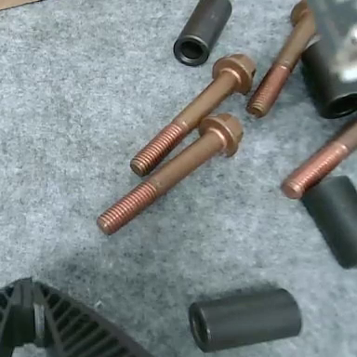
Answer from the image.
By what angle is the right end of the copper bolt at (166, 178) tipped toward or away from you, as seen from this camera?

24° away from me

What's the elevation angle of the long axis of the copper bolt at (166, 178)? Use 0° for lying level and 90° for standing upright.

4°

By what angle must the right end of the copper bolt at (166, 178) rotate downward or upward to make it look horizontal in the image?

turn it 38° downward

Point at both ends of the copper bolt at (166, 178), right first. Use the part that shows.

(239, 121) and (101, 229)

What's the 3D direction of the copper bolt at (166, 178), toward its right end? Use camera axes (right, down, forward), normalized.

[0.70, -0.57, 0.42]

